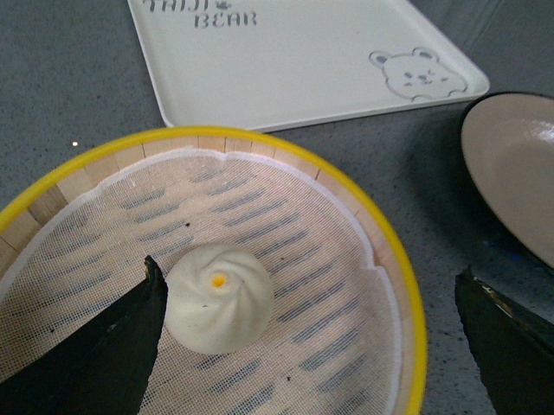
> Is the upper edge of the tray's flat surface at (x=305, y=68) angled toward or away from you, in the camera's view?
Away from me
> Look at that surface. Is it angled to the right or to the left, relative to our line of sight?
To the right
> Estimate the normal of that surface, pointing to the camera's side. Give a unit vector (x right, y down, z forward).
[0.16, -0.58, -0.80]
